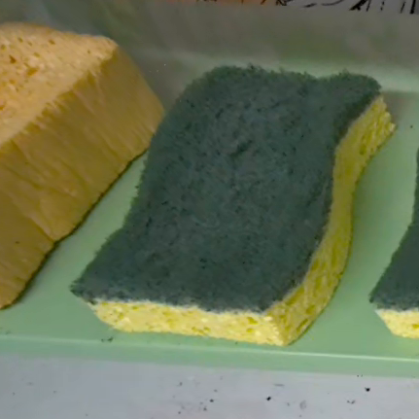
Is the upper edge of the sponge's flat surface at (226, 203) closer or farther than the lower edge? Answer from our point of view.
Farther

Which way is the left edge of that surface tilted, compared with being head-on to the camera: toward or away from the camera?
Away

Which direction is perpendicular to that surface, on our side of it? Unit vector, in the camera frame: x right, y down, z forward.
x=-0.42, y=-0.69, z=-0.59

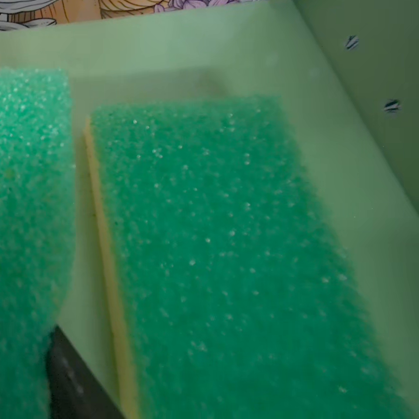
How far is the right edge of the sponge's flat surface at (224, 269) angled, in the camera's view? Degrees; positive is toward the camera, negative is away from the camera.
-28

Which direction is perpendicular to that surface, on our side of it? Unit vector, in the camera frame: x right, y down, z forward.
x=0.44, y=-0.29, z=-0.85

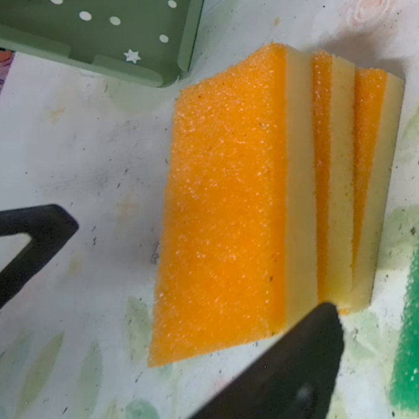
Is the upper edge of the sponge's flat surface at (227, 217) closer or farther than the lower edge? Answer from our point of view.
Farther

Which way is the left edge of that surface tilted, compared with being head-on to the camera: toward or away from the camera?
Away

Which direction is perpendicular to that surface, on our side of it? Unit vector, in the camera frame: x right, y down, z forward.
x=-0.86, y=-0.11, z=-0.50

